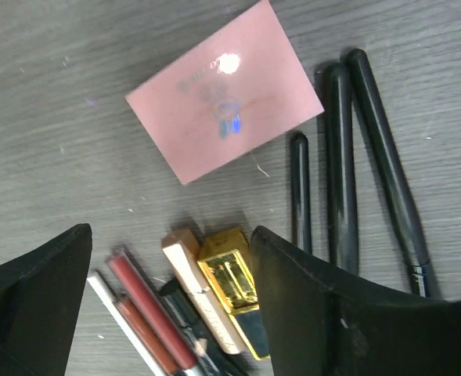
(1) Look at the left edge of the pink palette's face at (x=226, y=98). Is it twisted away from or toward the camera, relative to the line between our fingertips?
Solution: away
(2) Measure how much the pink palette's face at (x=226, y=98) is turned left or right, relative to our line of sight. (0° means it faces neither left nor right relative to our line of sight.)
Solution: 6 degrees left
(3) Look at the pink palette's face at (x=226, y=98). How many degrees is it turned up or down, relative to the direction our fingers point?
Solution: 27 degrees up
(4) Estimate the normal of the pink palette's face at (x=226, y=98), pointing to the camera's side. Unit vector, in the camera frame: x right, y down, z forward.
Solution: x=-0.09, y=0.37, z=-0.92
